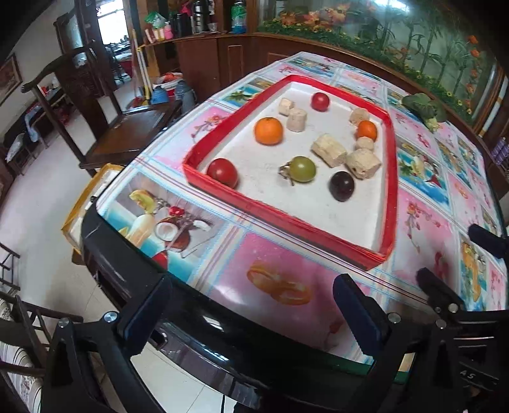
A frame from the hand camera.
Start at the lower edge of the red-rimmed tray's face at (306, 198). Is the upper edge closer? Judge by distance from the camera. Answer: No
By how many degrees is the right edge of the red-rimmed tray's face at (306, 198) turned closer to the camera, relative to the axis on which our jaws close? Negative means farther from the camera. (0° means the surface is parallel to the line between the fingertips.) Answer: 0
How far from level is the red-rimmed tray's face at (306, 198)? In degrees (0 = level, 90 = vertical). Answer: 1°
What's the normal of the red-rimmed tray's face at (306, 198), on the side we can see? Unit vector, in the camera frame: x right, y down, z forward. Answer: x=0.02, y=-0.54, z=-0.84
